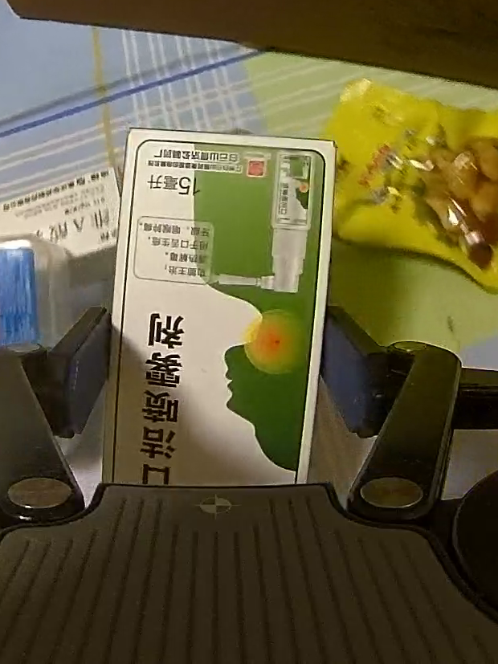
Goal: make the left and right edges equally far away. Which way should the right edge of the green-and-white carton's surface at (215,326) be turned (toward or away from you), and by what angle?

Turn it 6° away from me

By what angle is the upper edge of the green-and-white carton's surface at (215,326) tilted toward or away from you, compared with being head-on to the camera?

6° toward me

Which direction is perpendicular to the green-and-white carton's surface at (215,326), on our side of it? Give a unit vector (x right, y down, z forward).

x=-0.05, y=0.11, z=-0.99

